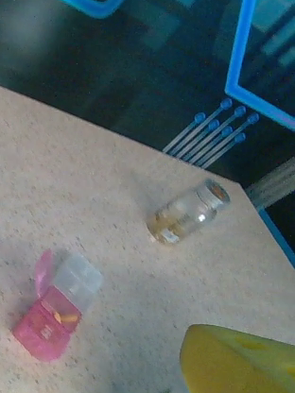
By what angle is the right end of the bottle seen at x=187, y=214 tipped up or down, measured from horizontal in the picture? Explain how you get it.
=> Ends: right x=223, y=189; left x=154, y=237
Result: up by 35 deg
